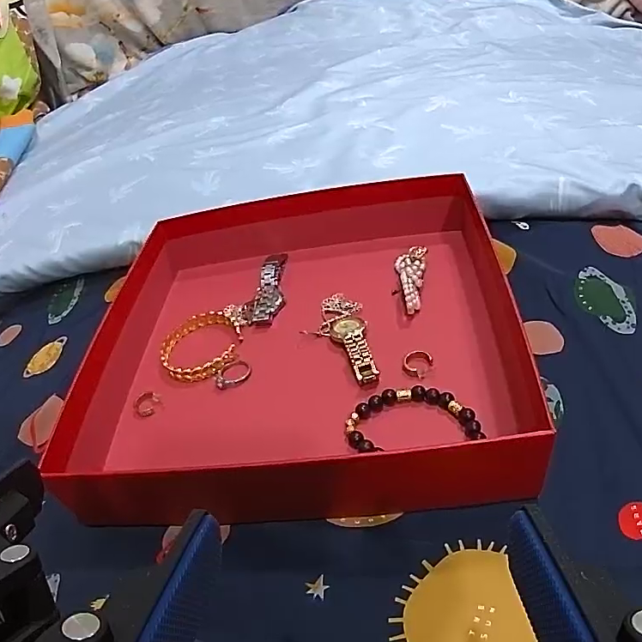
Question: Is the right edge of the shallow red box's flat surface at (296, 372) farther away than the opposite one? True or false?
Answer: false

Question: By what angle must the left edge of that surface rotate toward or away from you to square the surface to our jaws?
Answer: turn it toward me by 8 degrees

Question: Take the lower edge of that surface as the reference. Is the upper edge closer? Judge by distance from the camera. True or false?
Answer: false

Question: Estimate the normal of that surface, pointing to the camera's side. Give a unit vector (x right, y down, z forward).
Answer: [-0.19, -0.74, -0.64]

